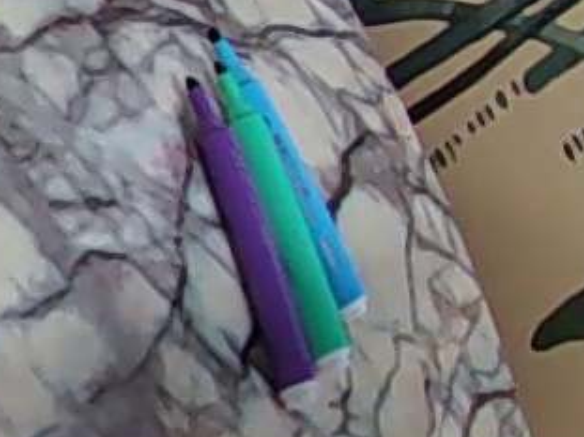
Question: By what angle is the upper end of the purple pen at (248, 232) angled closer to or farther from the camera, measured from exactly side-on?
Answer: 18 degrees farther from the camera

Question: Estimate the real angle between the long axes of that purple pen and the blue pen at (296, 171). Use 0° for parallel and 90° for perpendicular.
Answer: 17 degrees

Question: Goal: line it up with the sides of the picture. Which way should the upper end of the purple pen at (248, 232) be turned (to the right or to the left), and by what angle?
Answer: turn it 19 degrees to the right

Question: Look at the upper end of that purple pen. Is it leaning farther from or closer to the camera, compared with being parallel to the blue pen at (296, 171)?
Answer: farther from the camera

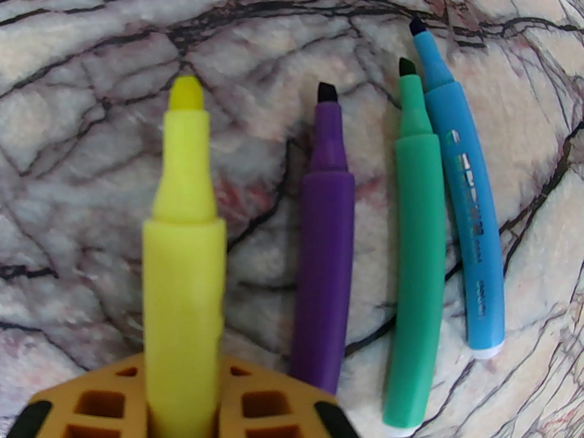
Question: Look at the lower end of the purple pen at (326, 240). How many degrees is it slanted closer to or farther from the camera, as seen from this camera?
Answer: 0 degrees

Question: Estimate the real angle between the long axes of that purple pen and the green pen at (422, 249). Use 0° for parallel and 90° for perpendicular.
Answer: 3 degrees

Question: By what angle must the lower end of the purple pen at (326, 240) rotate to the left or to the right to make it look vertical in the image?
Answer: turn it 2 degrees to the right

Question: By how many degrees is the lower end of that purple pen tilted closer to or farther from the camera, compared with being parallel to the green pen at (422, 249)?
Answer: 2 degrees closer to the camera

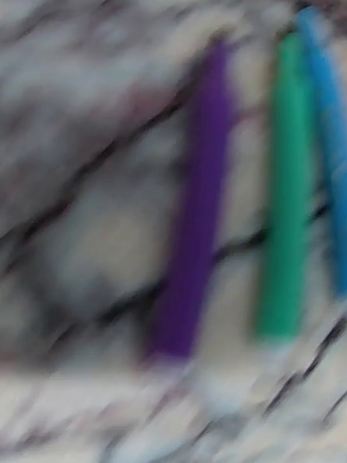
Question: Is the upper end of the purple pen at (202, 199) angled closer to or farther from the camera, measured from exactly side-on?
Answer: farther from the camera

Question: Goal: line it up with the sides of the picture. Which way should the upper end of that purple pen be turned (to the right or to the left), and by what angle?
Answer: turn it 8 degrees to the left

